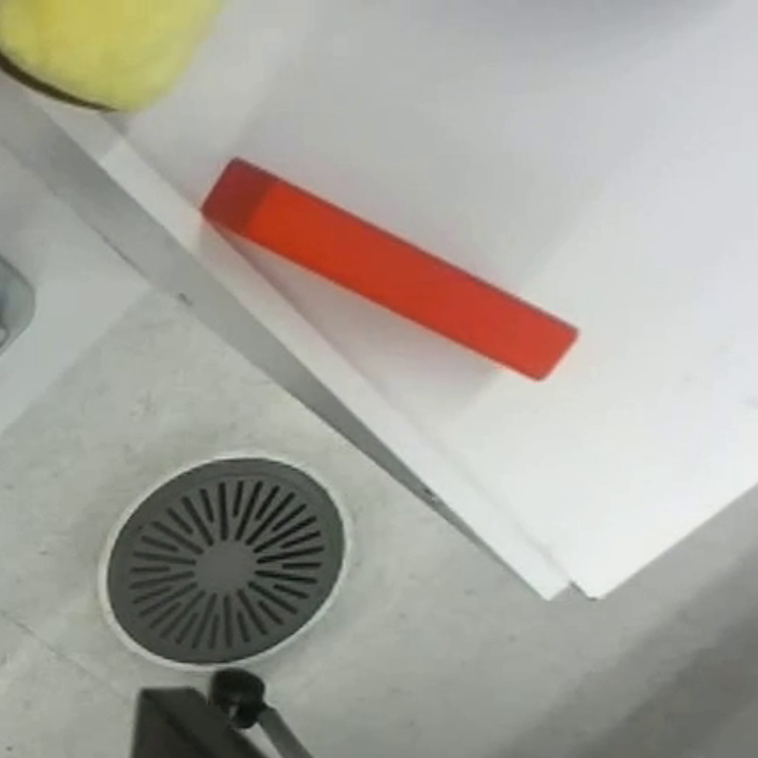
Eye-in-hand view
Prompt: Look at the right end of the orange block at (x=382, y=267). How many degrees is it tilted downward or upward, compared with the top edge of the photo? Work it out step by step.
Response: Ends: right (x=560, y=359); left (x=217, y=181)
Result: Down by 27°

